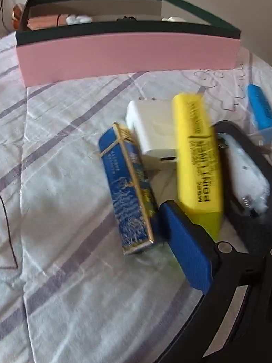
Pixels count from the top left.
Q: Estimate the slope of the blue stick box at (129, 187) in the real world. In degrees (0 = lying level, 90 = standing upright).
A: 3°
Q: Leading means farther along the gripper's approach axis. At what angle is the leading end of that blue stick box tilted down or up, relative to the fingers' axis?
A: up by 35°
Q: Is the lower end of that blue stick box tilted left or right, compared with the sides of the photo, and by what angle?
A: right by 14°
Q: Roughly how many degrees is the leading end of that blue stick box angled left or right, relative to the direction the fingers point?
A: left by 5°
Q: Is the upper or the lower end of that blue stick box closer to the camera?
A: lower
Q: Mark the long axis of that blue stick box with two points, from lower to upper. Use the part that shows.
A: (142, 251) and (112, 124)
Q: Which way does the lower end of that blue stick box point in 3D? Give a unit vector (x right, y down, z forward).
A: [0.25, 0.87, -0.43]
